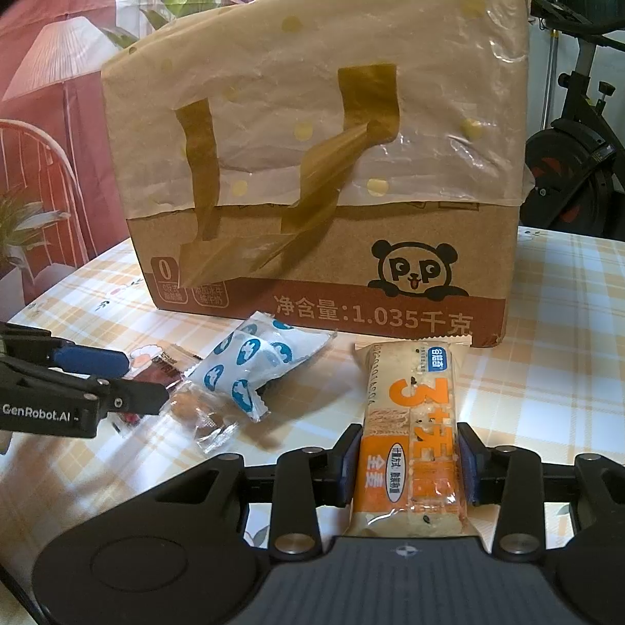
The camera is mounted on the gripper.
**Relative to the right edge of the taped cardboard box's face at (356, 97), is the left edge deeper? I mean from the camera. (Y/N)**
Y

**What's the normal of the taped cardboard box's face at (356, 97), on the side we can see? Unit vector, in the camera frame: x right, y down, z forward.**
[-0.45, 0.54, -0.71]

